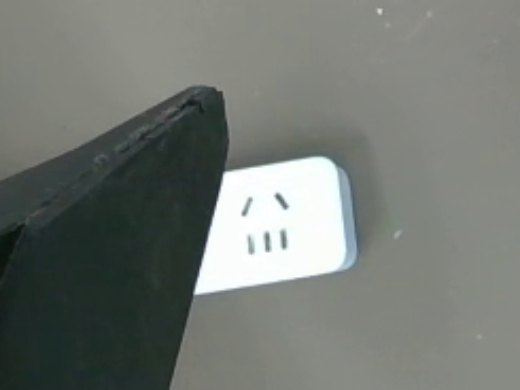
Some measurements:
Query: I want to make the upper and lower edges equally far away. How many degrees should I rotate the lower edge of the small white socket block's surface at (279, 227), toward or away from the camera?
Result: turn it 2° away from the camera
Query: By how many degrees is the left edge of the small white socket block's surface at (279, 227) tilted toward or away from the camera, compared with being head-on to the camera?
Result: 16° away from the camera
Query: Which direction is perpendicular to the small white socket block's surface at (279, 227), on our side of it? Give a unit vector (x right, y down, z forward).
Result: [-0.30, -0.07, -0.95]
